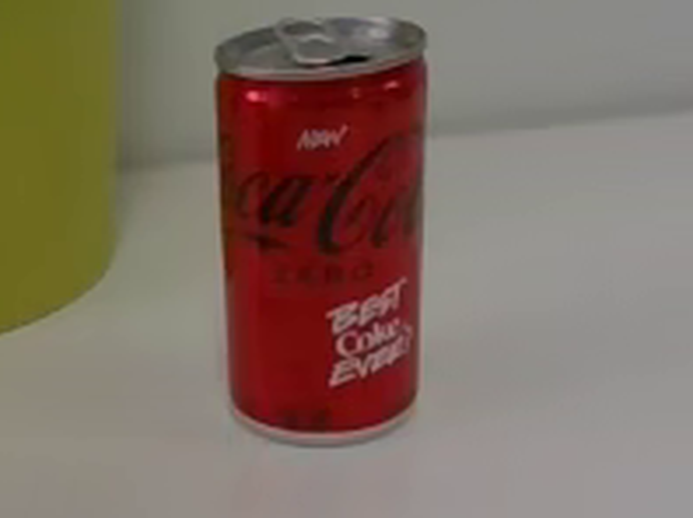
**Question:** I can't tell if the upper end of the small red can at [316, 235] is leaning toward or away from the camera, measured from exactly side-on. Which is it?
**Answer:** Toward

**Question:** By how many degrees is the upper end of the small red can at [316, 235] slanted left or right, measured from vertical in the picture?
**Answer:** 2 degrees left

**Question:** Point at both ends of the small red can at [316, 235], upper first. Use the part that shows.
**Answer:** [309, 20] and [322, 442]

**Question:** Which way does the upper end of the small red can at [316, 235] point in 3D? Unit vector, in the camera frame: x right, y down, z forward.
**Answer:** [-0.03, -0.92, -0.39]

